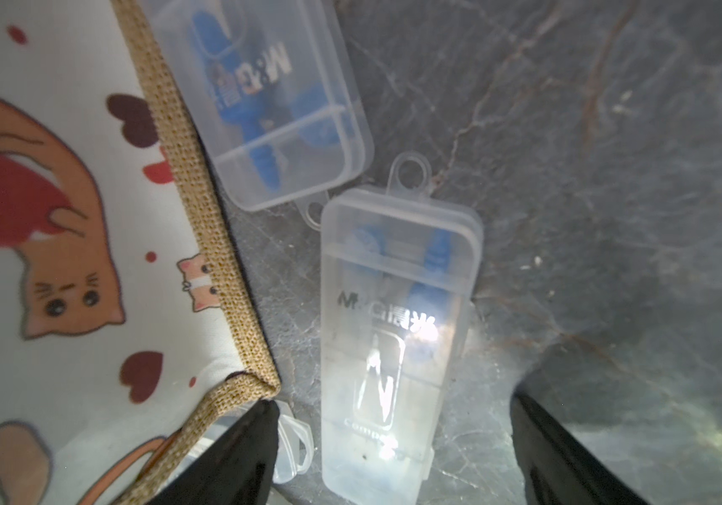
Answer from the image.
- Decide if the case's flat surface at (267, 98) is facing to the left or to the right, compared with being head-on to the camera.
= left
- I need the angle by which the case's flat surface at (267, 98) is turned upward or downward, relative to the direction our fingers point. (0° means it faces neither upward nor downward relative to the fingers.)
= 1 degree up
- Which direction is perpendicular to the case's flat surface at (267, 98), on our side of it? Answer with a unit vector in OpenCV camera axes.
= x=-0.42, y=0.40, z=-0.81
